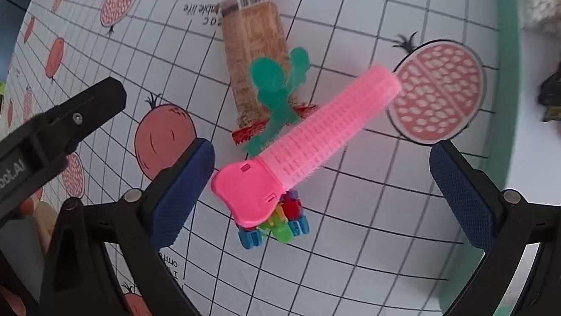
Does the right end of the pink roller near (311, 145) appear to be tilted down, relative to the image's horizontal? No
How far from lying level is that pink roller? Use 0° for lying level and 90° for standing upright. 25°
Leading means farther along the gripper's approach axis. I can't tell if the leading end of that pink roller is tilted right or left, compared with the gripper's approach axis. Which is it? Right
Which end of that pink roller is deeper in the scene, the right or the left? The right end
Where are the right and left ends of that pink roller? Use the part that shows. (392, 73) and (226, 210)
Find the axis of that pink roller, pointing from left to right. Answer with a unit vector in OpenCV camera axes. (0.77, -0.62, 0.15)
